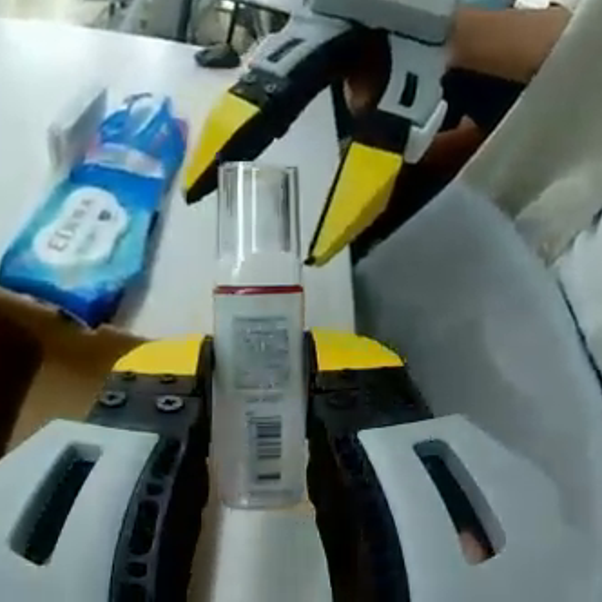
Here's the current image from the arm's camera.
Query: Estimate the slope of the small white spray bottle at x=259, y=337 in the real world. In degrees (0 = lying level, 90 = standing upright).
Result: 32°
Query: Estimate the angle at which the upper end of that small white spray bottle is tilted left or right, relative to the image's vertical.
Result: Right by 1°
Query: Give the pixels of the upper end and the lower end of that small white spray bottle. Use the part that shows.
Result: x=261, y=163 and x=257, y=507
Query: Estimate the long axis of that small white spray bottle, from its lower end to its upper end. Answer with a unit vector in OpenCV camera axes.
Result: (-0.01, -1.00, 0.02)
